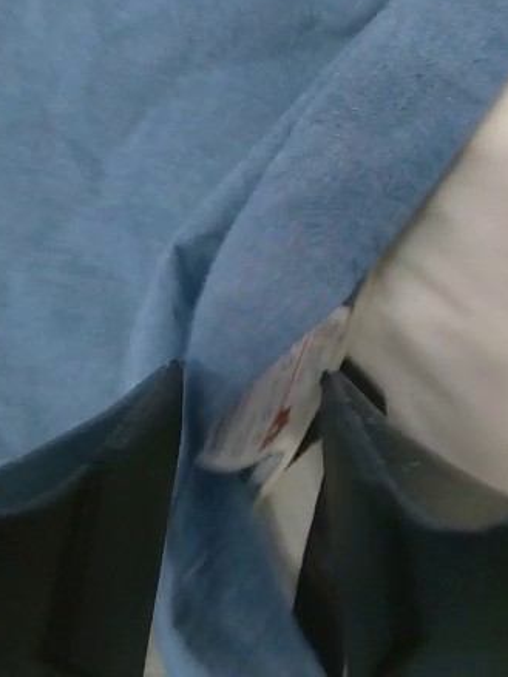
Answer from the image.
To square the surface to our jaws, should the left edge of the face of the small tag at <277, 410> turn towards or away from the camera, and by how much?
turn it away from the camera by 37 deg
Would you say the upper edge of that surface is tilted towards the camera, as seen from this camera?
yep
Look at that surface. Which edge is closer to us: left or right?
left
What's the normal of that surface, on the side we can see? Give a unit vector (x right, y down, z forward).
[0.57, 0.53, -0.63]
